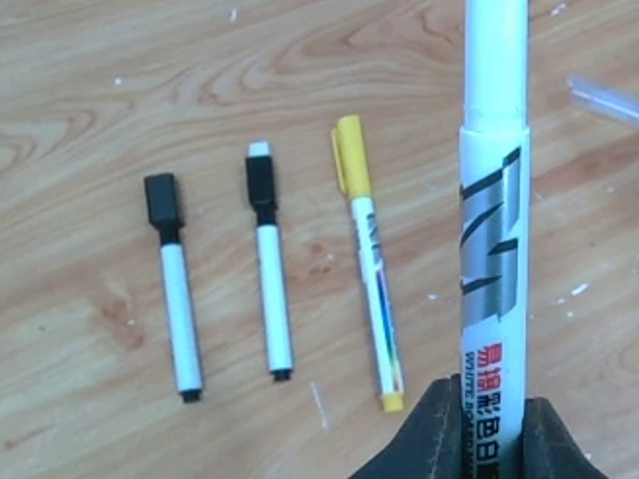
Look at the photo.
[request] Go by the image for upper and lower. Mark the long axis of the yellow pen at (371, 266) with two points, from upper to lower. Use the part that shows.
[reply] (345, 116) and (397, 411)
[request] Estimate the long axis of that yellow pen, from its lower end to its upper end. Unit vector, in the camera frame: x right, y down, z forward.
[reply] x=-0.14, y=-0.93, z=0.34
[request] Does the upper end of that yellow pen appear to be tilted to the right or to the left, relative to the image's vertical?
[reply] Left.
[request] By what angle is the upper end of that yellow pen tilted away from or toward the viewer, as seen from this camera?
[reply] Away by 18°.
